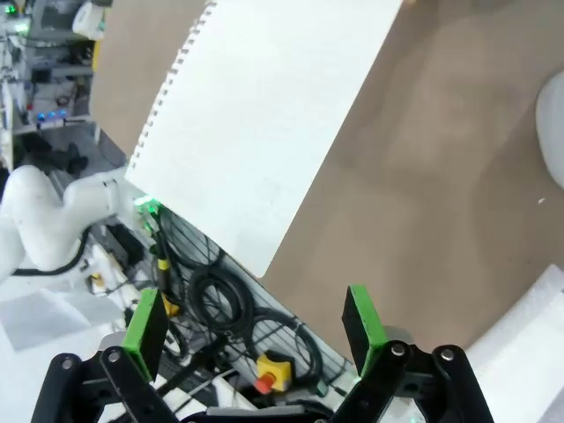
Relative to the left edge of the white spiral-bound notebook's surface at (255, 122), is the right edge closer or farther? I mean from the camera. closer
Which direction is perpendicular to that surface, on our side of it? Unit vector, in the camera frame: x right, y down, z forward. x=-0.33, y=0.00, z=-0.94
